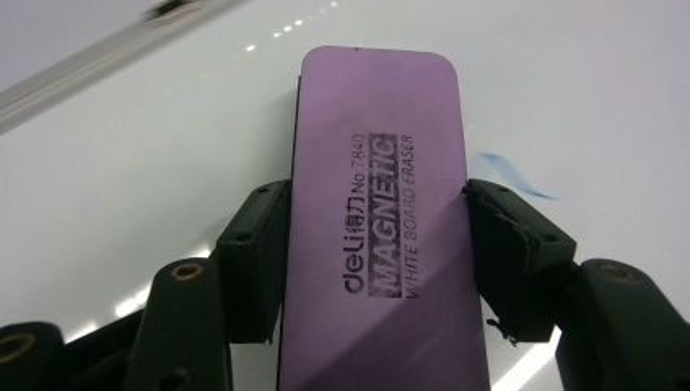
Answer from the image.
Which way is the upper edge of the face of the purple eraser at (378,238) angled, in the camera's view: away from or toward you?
Away
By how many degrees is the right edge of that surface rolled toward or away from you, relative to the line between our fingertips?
3° away
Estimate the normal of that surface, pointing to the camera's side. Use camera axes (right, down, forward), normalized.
(0.05, -0.35, -0.94)
